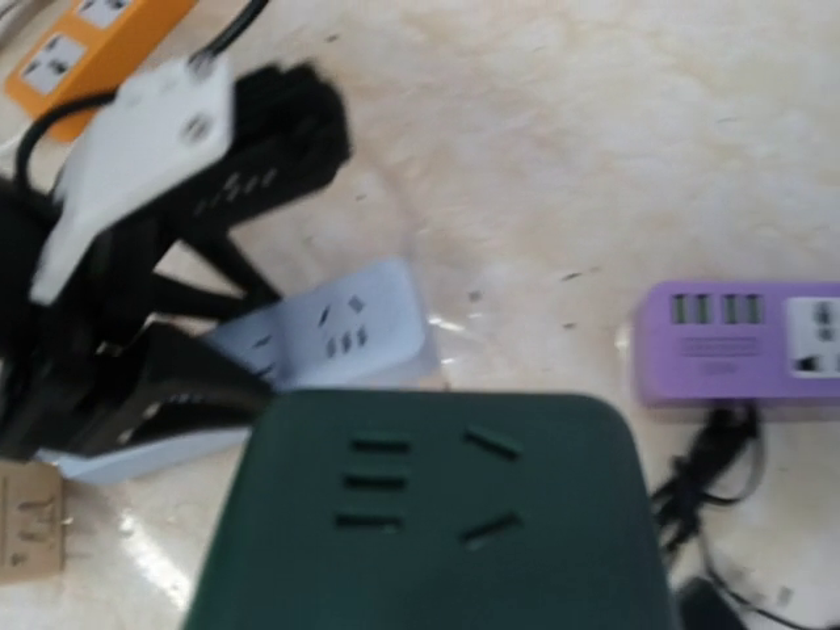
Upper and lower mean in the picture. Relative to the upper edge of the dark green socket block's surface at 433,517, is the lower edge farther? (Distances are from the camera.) Nope.
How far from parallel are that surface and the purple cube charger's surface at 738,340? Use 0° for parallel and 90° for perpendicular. 45 degrees.
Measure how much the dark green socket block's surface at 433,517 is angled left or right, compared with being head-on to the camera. 0 degrees.
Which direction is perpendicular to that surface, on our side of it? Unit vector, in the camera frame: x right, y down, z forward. (-0.02, -0.86, -0.51)
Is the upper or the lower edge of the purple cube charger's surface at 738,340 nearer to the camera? Lower.
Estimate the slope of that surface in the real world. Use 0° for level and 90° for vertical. 1 degree.
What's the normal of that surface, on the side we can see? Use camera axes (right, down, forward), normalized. (-0.13, -0.25, -0.96)
